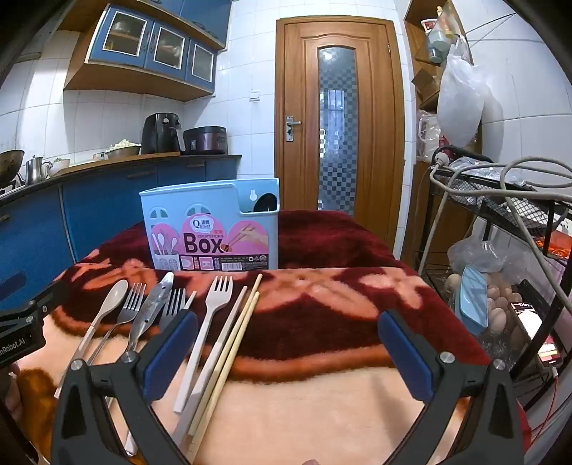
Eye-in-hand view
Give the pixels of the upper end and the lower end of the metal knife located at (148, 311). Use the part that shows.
(173, 273) and (126, 351)
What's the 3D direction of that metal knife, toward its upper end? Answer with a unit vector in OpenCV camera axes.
(-0.09, -0.34, 0.94)
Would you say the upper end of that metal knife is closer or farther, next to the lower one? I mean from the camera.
farther
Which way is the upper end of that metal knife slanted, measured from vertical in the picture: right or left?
right
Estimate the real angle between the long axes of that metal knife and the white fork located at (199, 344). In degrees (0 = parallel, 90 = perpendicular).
4 deg
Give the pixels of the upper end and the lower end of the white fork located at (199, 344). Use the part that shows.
(226, 274) and (177, 413)
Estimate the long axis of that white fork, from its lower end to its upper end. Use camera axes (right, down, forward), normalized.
(-0.03, -0.32, 0.95)
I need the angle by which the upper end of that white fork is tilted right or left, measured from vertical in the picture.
19 deg right
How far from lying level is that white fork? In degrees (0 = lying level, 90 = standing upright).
0 deg
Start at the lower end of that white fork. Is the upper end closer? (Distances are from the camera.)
no
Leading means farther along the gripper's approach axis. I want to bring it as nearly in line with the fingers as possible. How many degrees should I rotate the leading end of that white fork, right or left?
turn it 2 deg right
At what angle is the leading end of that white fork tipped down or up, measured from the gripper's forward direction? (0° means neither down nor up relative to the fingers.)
8 deg up
